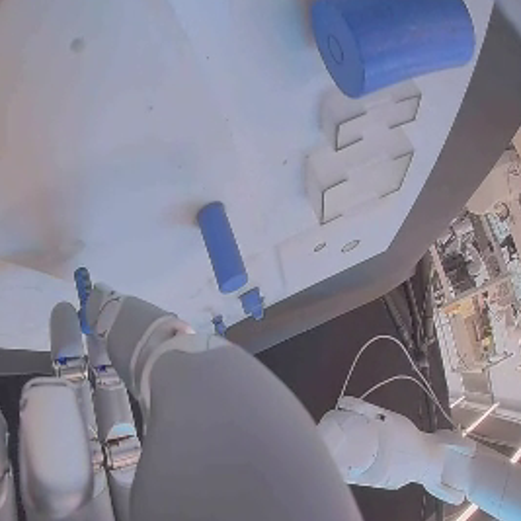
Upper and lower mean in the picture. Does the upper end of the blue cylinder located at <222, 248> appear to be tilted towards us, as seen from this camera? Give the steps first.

Ends: upper <206, 205>; lower <237, 290>
Axis, lower to upper (right, down, forward): (-0.38, -0.82, 0.44)
Result: no

